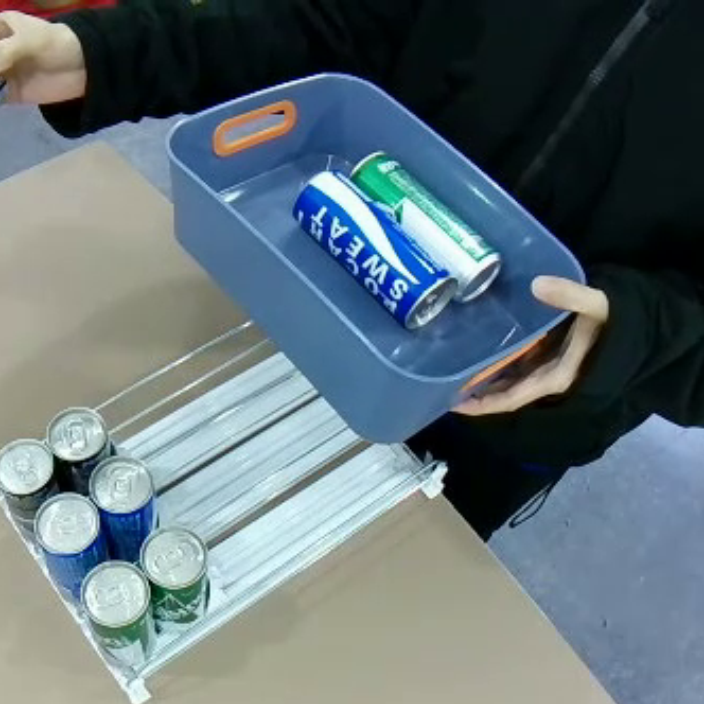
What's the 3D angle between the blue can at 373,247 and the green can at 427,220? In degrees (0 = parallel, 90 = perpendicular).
1 deg
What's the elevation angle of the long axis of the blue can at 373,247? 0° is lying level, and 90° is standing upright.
2 deg
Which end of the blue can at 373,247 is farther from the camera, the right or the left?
The left end
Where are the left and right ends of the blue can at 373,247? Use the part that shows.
304,185 and 440,312
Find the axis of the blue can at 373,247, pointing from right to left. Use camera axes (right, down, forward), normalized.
[-0.65, -0.69, 0.32]
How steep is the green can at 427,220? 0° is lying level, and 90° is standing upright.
2 deg
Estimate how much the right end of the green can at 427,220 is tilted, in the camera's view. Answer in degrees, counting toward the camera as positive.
22
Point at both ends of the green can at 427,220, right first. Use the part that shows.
494,281 and 359,162
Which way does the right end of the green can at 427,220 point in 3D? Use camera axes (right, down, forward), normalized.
[0.66, 0.68, -0.33]
